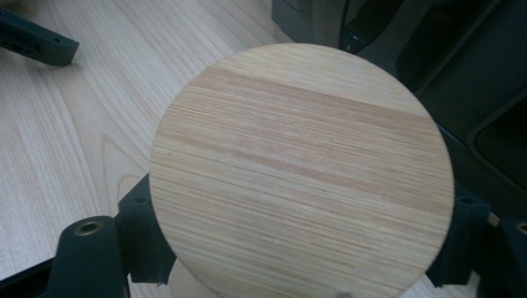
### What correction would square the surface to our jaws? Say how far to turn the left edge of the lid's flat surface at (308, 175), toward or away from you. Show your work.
Normal (right, down, forward): [-0.03, -0.29, -0.96]
Line between the fingertips: [1.00, 0.01, 0.01]
Result: turn it toward me by 2 degrees

